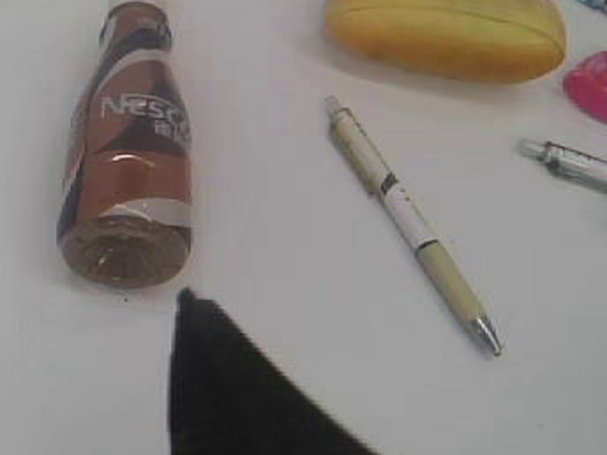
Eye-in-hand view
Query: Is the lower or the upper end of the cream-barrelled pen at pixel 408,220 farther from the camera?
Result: upper
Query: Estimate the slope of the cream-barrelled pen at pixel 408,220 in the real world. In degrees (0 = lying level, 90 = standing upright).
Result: 0 deg
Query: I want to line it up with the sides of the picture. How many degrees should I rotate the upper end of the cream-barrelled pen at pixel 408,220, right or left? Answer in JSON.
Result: {"turn": "right", "degrees": 34}
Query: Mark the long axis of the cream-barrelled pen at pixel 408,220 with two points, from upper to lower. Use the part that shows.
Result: 326,99 and 499,355
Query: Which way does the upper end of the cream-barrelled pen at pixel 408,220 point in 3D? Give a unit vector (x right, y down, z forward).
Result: (-0.44, -0.80, 0.40)
